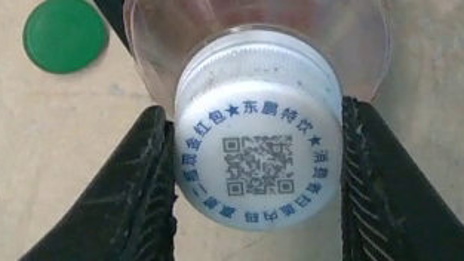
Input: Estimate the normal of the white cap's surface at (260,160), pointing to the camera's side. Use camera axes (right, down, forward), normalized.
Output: [-0.02, 0.57, -0.82]
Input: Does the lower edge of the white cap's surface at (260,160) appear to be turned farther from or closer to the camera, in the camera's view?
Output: farther from the camera
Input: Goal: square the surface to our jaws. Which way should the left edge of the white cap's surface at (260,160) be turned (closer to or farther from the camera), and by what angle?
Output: turn it 2° farther from the camera
